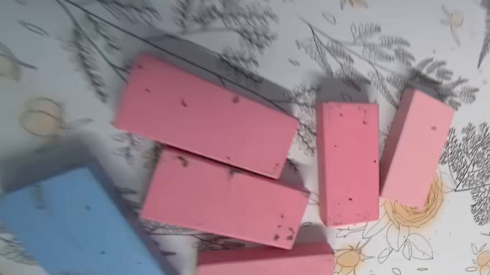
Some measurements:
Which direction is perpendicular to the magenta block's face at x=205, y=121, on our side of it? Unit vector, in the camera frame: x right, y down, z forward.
[0.07, 0.13, -0.99]
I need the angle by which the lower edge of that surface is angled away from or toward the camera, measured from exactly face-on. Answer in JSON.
{"direction": "away", "degrees": 6}
